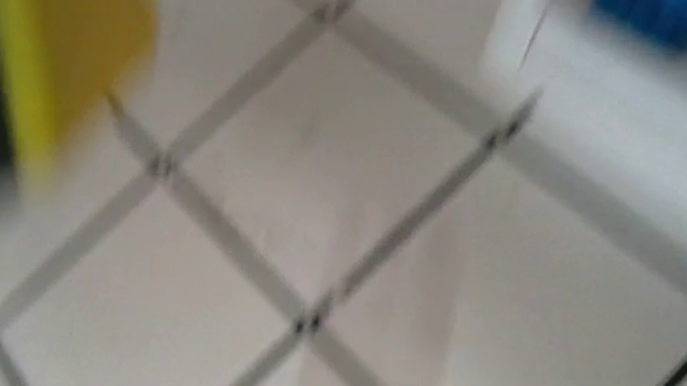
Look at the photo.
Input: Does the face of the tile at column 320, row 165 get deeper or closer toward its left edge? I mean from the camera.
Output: deeper
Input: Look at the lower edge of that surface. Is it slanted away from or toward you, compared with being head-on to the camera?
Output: toward
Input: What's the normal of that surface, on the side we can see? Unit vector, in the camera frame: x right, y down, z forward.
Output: (-0.27, -0.44, -0.86)
